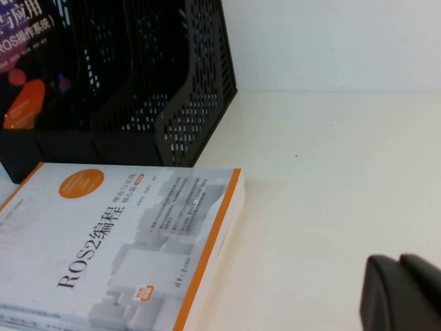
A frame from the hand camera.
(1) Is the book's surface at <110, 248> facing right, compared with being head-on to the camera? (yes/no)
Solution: No
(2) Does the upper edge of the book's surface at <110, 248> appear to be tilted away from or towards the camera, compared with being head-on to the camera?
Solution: Away from the camera
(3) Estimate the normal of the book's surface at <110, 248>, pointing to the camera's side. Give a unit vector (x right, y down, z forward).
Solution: (-0.18, -0.77, -0.62)
